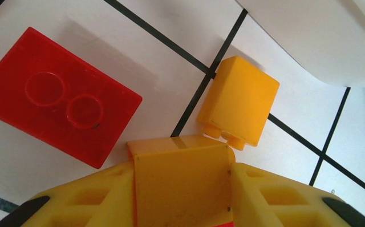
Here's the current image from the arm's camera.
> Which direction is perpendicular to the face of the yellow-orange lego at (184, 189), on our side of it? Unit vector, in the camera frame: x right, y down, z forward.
x=0.31, y=-0.01, z=-0.95
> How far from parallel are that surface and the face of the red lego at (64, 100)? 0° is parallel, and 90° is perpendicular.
4 degrees
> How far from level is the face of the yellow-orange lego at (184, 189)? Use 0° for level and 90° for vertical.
3 degrees
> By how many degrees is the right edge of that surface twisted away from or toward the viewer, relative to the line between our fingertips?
18 degrees away
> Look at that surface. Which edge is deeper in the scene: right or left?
right
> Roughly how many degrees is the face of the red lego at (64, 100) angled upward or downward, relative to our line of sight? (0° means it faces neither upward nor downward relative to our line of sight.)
0 degrees
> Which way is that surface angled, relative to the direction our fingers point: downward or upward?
up
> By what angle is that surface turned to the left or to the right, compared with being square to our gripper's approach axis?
20 degrees right
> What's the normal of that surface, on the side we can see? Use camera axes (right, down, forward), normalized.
x=0.31, y=0.06, z=-0.95
